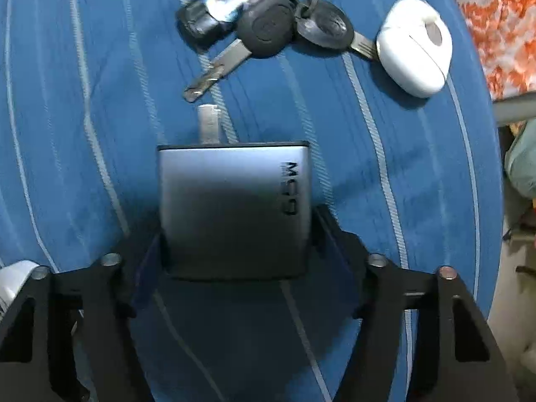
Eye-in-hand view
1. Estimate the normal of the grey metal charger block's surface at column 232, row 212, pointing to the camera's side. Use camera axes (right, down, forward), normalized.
[0.08, 0.14, -0.99]
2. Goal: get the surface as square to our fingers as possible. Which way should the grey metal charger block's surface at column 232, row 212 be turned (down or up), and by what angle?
Turn it 20 degrees down
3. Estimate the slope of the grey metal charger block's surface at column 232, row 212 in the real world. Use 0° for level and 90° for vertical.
5 degrees
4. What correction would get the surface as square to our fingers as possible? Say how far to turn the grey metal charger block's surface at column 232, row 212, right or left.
Turn it 1 degree right
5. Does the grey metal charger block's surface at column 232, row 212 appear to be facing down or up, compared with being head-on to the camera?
Down
